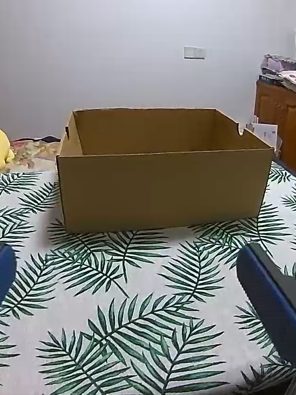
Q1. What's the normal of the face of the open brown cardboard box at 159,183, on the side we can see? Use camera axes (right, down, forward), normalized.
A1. x=0.17, y=0.55, z=-0.82

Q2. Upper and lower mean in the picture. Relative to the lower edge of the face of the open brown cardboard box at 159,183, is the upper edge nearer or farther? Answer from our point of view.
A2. Nearer

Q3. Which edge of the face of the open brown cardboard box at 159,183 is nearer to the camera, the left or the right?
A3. Left

